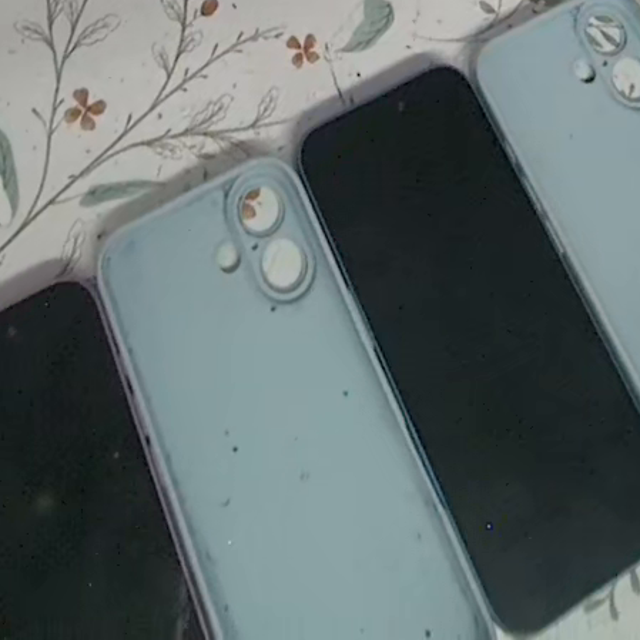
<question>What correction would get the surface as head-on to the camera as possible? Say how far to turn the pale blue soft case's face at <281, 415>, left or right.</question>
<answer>turn it 7 deg left</answer>
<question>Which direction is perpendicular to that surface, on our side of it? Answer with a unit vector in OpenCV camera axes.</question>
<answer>x=0.15, y=-0.03, z=-0.99</answer>
